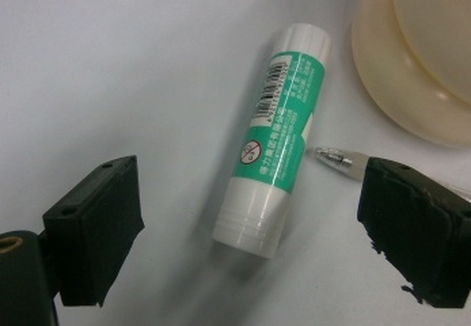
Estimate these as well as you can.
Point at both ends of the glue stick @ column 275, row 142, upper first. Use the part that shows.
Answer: column 312, row 25 and column 241, row 249
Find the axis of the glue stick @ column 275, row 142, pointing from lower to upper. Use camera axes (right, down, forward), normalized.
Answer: x=0.31, y=-0.92, z=0.22
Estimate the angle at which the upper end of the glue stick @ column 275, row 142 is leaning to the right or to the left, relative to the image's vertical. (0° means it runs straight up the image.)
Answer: 17 degrees right
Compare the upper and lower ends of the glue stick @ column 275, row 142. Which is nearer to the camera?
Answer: lower
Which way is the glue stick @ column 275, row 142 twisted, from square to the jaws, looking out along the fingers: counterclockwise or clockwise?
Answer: CW
